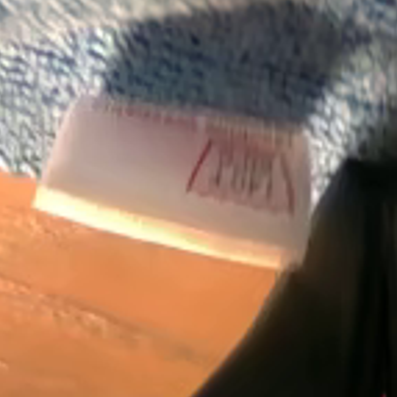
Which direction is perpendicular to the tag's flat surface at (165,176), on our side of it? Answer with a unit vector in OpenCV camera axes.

x=0.01, y=-0.41, z=-0.91

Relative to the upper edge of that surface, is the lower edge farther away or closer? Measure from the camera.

closer

